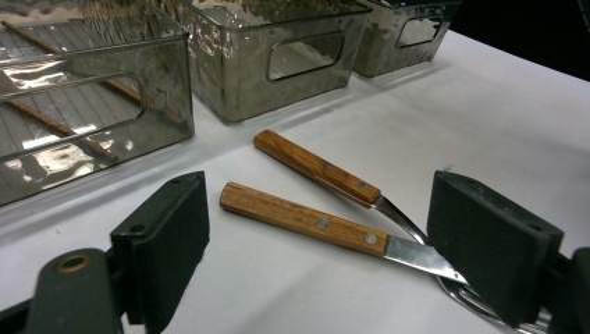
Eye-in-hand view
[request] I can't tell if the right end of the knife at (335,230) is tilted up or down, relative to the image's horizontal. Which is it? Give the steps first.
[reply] Ends: right (467,271); left (221,194)
Result: down
